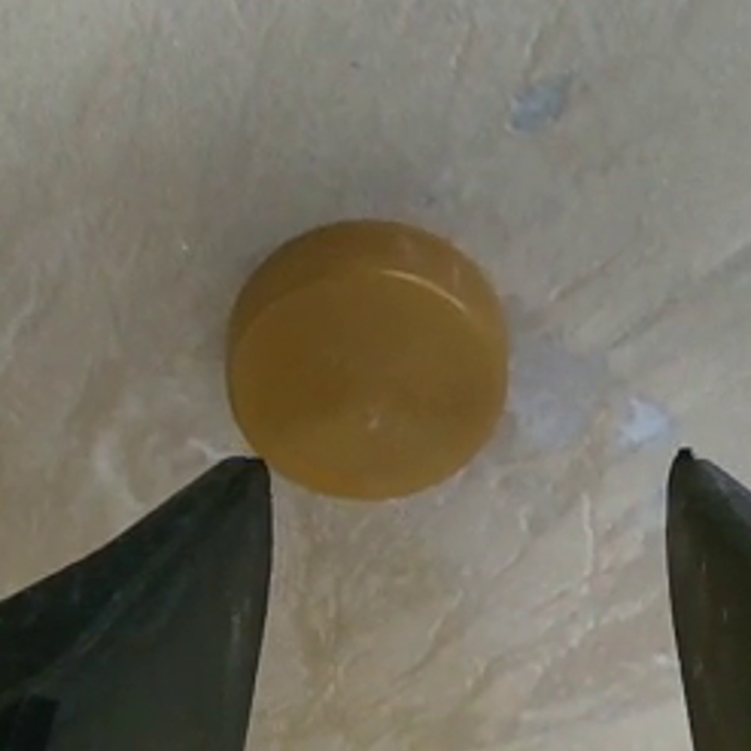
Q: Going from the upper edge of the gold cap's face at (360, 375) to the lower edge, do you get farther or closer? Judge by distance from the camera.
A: farther
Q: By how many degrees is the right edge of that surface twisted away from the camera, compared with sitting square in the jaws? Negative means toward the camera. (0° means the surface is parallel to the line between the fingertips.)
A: 6
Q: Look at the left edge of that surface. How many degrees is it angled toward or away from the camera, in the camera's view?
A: toward the camera by 1 degree
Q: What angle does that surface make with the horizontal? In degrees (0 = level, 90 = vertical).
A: 3 degrees
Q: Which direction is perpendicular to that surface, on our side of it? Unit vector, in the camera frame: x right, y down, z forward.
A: (0.02, 0.47, -0.88)
